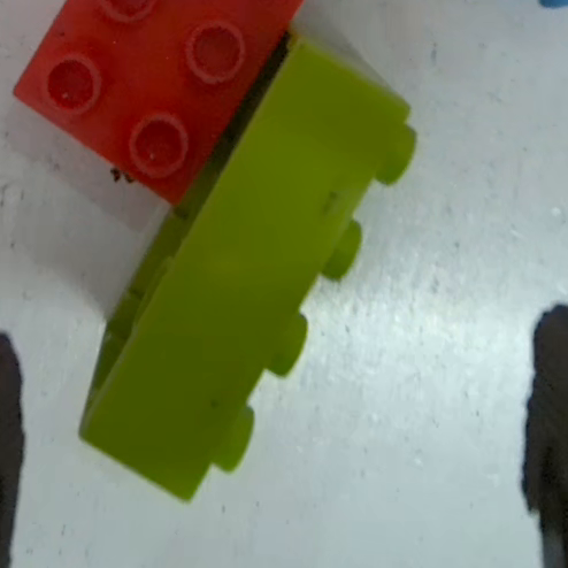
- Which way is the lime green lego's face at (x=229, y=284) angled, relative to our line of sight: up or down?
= down
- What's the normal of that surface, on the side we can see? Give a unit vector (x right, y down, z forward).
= [0.05, 0.40, -0.91]
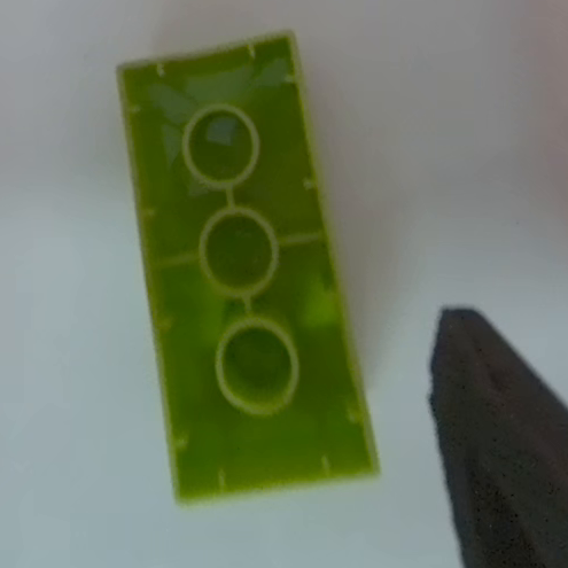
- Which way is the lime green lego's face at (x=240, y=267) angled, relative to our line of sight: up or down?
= down
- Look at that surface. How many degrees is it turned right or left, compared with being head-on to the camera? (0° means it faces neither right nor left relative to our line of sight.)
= 3 deg left
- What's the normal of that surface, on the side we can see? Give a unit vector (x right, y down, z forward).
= [0.00, 0.18, -0.98]
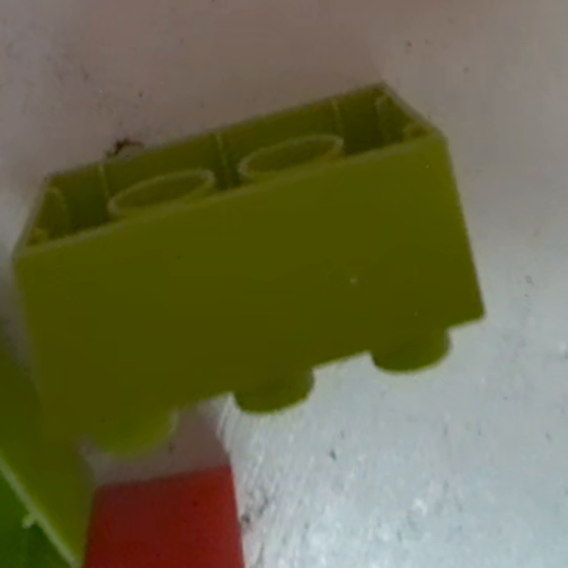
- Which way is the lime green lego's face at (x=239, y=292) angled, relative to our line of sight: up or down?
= down
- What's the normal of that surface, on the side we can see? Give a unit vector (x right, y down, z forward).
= [0.10, 0.31, -0.95]
